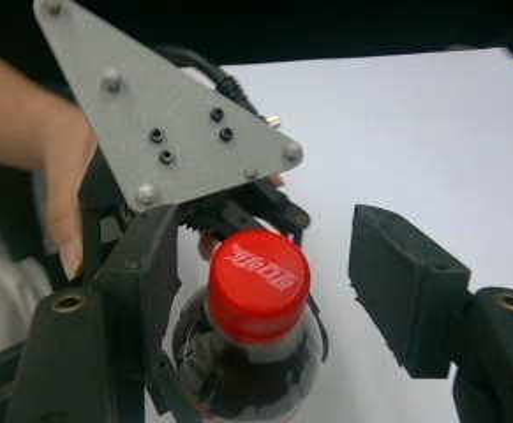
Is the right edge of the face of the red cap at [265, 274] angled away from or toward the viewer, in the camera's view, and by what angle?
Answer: 7 degrees away
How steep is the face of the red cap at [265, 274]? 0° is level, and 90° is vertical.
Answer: 2 degrees
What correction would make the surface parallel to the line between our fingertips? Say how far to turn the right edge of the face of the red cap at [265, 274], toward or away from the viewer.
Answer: turn it 1 degree toward the viewer
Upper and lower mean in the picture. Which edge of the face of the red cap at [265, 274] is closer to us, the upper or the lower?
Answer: lower
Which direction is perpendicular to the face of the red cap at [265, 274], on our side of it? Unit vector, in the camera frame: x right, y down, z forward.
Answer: x=0.08, y=-0.60, z=-0.80
